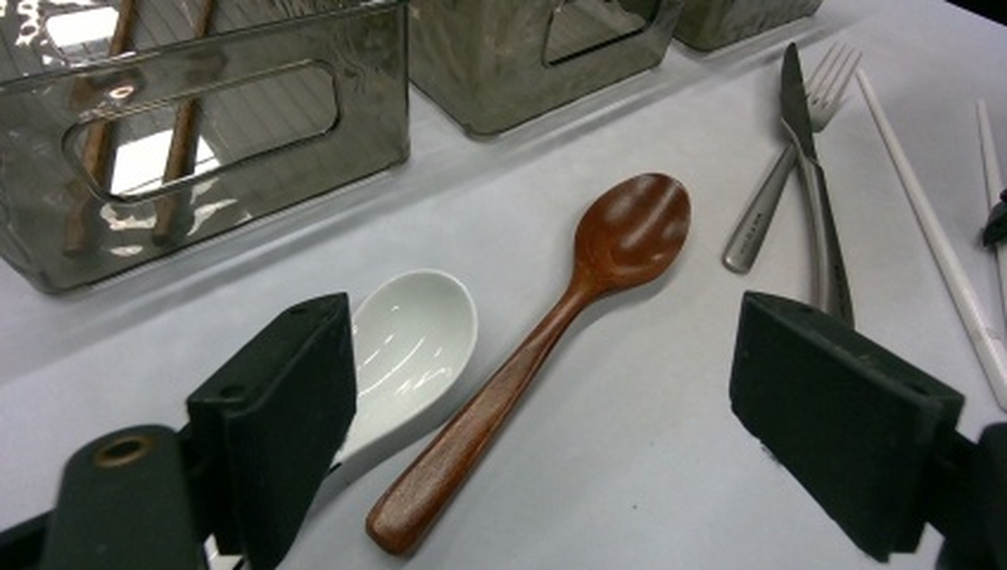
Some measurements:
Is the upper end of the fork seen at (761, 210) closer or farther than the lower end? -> Farther
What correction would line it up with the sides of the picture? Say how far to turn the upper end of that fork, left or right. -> Turn it 26 degrees left
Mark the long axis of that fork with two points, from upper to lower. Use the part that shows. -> (793, 144) and (731, 271)
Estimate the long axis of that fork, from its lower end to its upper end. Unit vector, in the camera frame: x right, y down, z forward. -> x=0.55, y=-0.66, z=0.52
